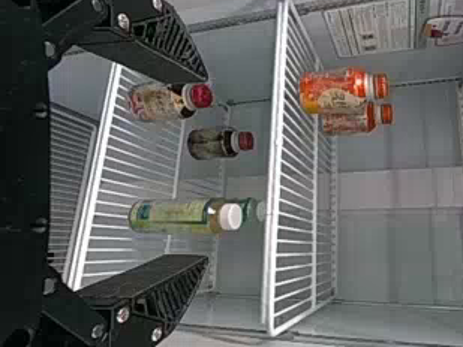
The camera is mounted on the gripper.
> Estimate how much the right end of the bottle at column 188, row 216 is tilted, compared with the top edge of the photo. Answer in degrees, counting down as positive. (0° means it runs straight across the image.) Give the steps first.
Ends: right column 242, row 216; left column 129, row 217
Result: -1
